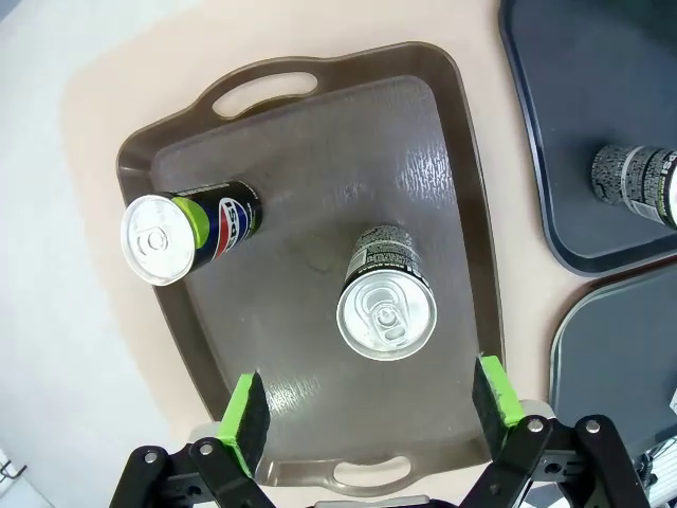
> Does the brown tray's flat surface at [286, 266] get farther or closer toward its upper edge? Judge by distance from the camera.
Closer
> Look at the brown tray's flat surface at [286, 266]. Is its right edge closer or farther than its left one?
Closer
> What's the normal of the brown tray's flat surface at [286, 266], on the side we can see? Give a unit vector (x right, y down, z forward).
x=-0.11, y=0.29, z=-0.95
